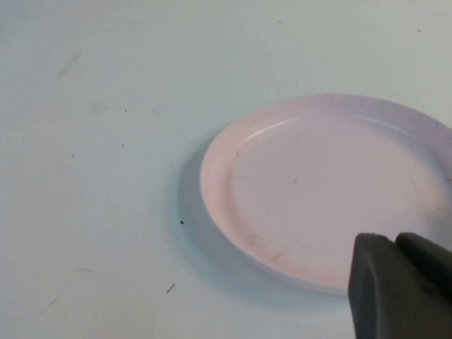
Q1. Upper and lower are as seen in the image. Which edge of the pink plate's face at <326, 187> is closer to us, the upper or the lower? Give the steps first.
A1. Normal (right, down, forward): [-0.06, -0.73, -0.68]
Result: Lower.

